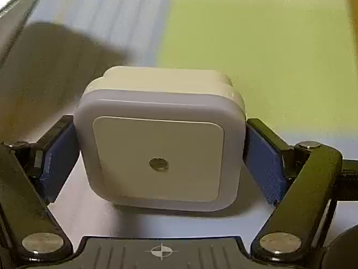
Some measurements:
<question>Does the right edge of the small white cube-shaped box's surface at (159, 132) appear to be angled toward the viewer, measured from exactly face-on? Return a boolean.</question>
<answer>true</answer>
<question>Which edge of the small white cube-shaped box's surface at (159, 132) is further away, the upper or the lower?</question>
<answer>the lower edge</answer>
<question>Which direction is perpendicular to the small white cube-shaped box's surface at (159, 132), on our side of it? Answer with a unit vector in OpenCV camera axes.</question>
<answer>x=-0.11, y=0.55, z=-0.83</answer>
